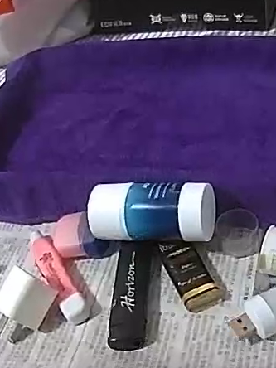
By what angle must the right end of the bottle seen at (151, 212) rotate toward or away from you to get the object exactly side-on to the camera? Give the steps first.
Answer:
Ends: right (216, 213); left (87, 211)
Axis, left to right (right, down, forward): x=0.92, y=0.00, z=-0.39
Result: turn it away from me by 22 deg
